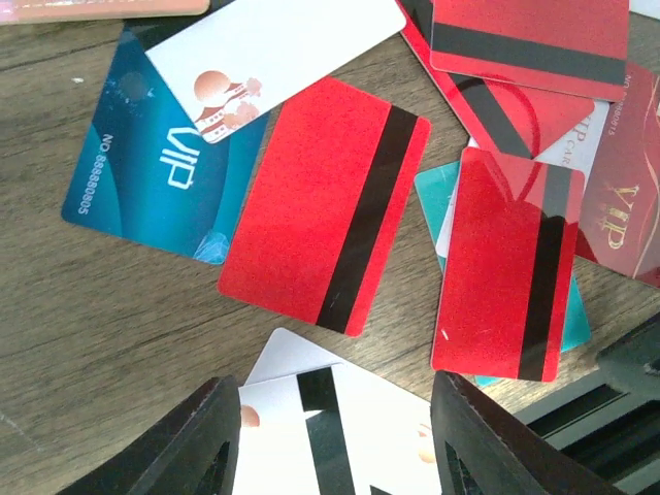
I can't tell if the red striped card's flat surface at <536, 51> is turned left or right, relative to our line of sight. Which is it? right
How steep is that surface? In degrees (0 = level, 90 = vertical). 1°
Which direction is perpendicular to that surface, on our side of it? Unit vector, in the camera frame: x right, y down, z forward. (0.17, -0.03, -0.98)
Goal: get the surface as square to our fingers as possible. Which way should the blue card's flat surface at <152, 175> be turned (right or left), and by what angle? turn it left by 12°
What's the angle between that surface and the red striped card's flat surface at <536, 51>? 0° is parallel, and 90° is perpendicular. 0°
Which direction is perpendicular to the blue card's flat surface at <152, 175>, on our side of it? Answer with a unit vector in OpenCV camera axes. (0.17, -0.02, -0.98)
